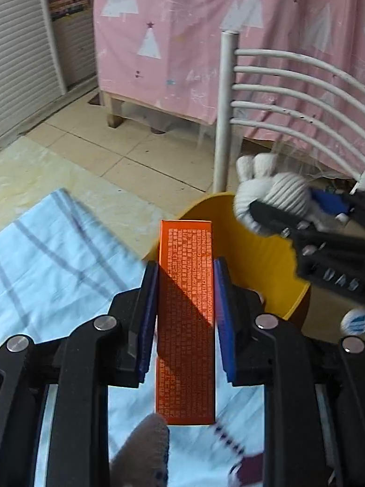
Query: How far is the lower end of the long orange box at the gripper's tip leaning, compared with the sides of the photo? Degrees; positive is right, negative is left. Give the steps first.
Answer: Ends: lower x=188, y=425; upper x=185, y=220
Result: 1
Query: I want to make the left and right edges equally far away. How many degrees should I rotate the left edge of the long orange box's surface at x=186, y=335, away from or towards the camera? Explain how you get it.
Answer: Normal (right, down, forward): x=0.03, y=-0.41, z=-0.91
Result: turn it 3 degrees away from the camera
